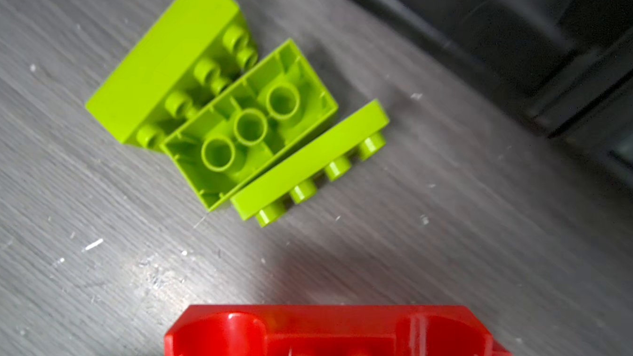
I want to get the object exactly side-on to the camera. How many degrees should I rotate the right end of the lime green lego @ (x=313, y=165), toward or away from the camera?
turn it toward the camera by 1°
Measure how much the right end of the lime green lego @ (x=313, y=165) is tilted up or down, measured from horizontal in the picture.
up by 34°
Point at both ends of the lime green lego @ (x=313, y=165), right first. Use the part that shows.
(x=387, y=116) and (x=239, y=215)
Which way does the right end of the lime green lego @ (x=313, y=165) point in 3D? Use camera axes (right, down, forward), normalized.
(0.85, -0.53, 0.00)
